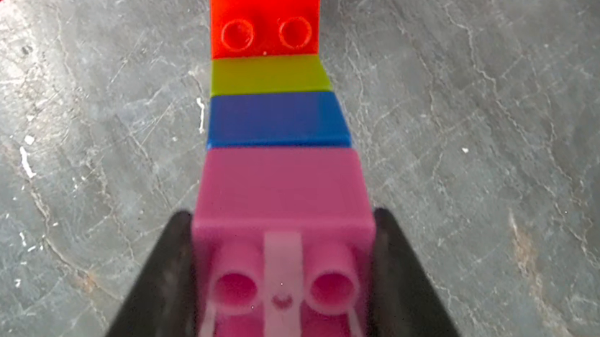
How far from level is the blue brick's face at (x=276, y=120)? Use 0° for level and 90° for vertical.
89°
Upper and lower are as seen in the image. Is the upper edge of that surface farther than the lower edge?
yes
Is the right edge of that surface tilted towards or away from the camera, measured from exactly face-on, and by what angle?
away by 1°
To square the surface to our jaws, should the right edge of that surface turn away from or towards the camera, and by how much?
0°
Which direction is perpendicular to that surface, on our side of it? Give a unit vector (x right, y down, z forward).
x=0.03, y=-0.80, z=-0.61
